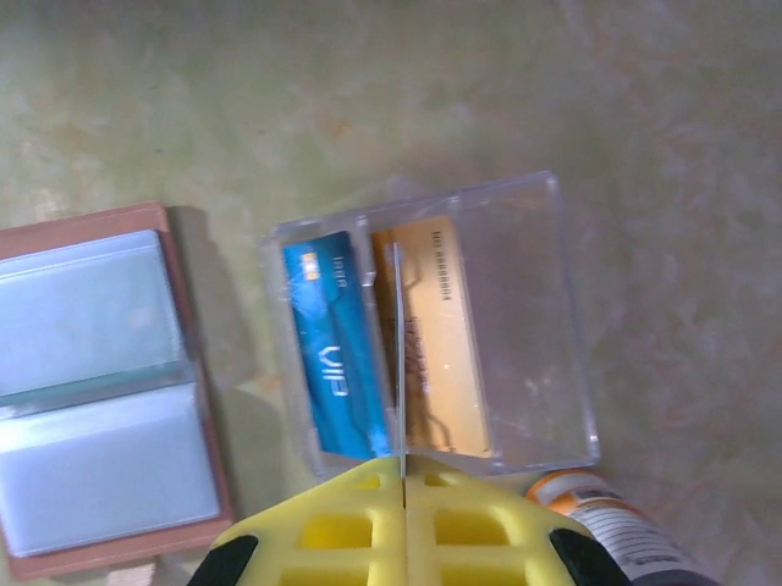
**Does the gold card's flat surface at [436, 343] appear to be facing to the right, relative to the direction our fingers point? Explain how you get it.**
Normal (right, down, forward): (-0.63, 0.17, -0.76)
Fingers: (0.01, -0.42, 0.91)
Result: No

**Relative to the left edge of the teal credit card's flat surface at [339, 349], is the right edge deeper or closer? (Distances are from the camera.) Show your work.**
Normal (right, down, forward): (-0.64, 0.17, -0.75)
Result: Closer

